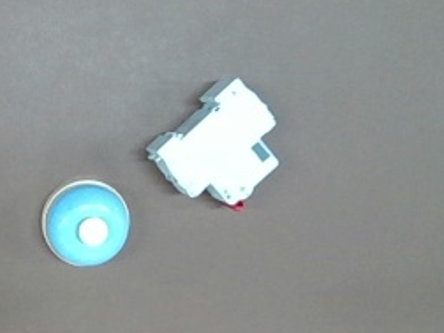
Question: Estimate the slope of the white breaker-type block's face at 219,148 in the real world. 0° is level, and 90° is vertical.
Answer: 1 degree

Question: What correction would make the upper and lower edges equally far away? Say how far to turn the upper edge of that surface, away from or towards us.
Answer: turn it 4 degrees away from us

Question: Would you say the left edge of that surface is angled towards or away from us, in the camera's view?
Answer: towards

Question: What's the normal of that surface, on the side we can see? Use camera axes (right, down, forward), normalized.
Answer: x=0.32, y=0.09, z=-0.94

